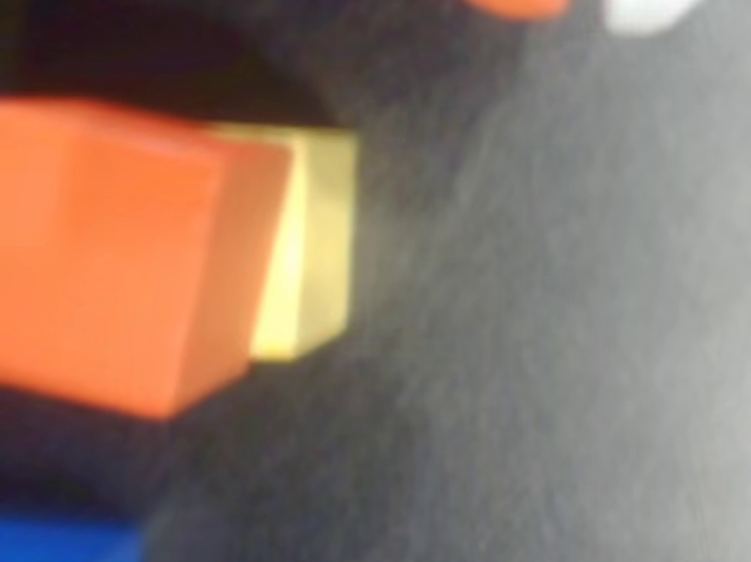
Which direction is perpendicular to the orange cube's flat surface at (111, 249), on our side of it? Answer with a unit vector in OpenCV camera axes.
(-0.20, 0.04, -0.98)
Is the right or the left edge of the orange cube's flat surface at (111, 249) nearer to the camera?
right
